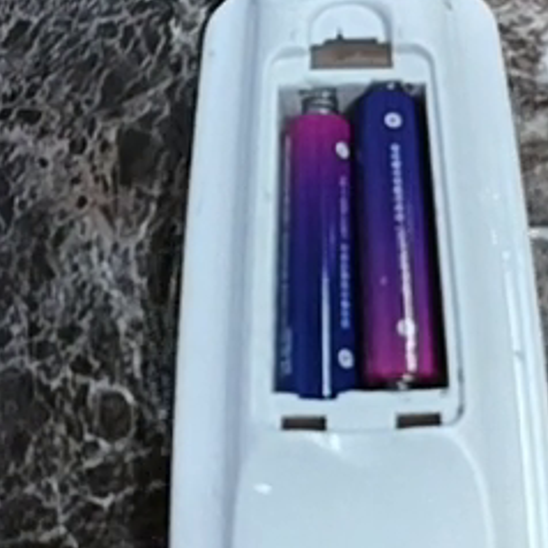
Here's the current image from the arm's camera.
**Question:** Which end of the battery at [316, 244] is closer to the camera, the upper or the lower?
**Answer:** Lower

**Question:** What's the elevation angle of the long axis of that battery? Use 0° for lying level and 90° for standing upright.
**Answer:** 3°

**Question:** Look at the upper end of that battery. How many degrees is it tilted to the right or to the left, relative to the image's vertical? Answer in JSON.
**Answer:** {"direction": "none", "degrees": 0}

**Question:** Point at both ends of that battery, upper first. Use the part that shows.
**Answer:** [317, 90] and [316, 397]

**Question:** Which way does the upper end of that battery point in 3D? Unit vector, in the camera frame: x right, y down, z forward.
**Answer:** [0.03, -0.91, 0.41]

